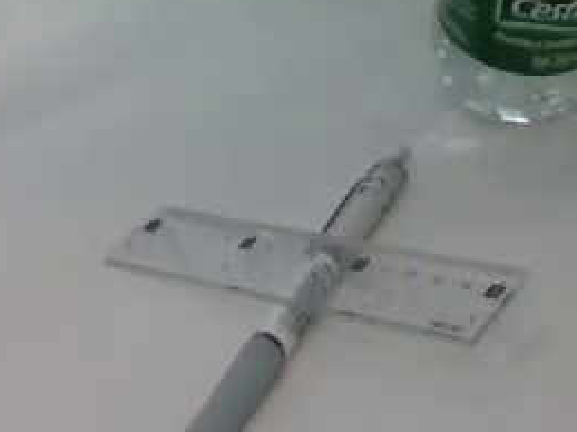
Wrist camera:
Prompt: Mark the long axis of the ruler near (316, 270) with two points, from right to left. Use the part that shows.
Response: (520, 315) and (114, 227)

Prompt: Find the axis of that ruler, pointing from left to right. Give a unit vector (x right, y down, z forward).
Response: [0.74, 0.13, -0.66]

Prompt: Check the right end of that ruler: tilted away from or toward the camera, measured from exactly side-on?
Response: Toward.

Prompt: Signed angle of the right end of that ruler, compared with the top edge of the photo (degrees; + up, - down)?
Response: -12

